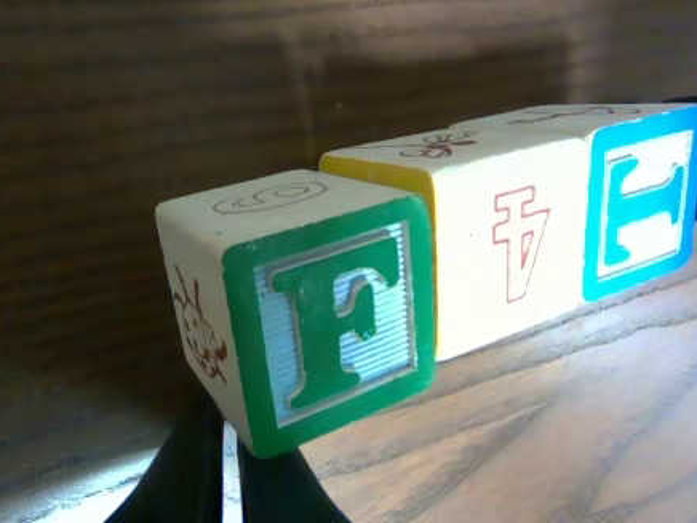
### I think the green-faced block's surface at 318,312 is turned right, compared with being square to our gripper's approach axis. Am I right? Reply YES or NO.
YES

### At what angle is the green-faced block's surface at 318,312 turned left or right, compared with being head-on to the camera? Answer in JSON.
{"direction": "right", "degrees": 30}

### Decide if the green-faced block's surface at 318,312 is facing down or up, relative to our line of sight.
Down

